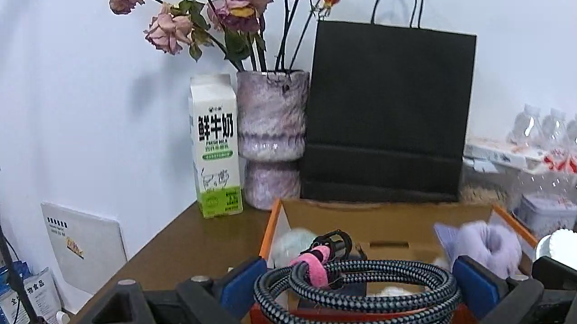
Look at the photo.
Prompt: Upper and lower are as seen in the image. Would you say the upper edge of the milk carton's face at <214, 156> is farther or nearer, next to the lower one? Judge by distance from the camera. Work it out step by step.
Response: Normal (right, down, forward): (0.38, 0.26, -0.89)
Result: Nearer

